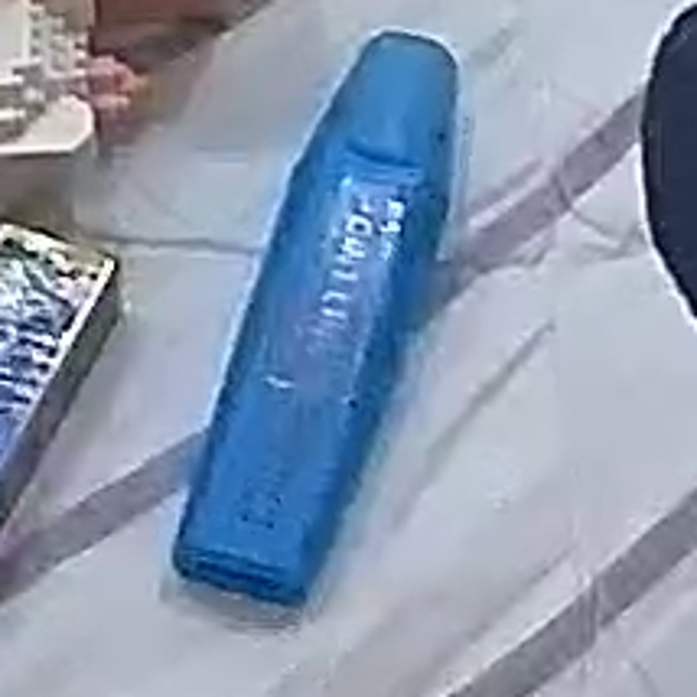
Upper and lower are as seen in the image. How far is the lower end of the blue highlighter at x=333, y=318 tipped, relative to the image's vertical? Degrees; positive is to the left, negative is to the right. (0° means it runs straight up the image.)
18
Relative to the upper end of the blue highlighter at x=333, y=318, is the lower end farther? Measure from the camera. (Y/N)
N
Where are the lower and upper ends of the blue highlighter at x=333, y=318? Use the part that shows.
x=236, y=597 and x=419, y=34
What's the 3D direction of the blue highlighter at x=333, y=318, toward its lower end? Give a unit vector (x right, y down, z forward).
(-0.24, 0.84, -0.49)
